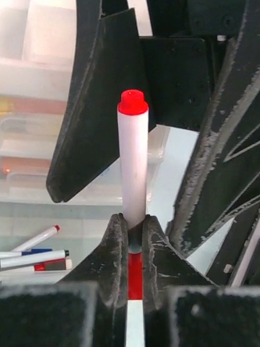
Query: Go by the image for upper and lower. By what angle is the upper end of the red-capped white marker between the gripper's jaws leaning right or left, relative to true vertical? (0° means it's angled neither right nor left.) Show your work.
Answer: Ends: upper <131, 90>; lower <135, 235>
Axis, lower to upper (right, down, forward): (-0.03, -0.81, -0.59)
Up: (0.15, -0.71, -0.69)
Result: 11 degrees left
